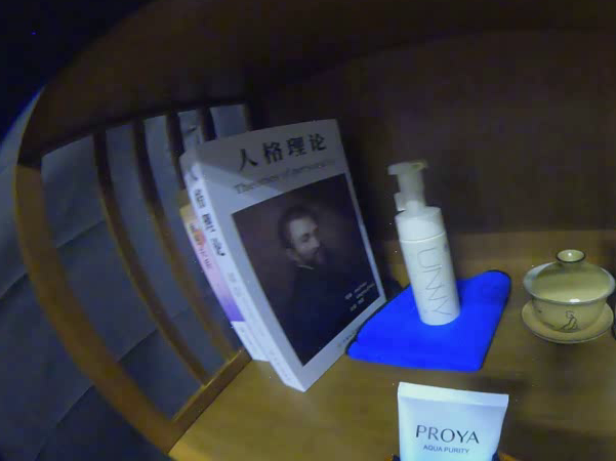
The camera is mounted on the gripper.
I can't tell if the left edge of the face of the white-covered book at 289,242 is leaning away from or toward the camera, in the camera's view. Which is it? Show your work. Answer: Normal (right, down, forward): [0.65, -0.08, -0.76]
Result: toward the camera
